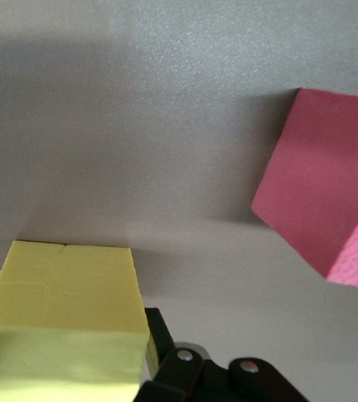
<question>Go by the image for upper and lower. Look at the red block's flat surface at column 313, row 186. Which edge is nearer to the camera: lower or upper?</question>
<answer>The lower edge.</answer>
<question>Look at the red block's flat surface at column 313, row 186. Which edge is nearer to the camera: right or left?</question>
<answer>The right edge.</answer>
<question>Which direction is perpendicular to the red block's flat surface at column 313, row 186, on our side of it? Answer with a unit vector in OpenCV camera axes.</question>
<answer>x=-0.92, y=-0.19, z=-0.35</answer>
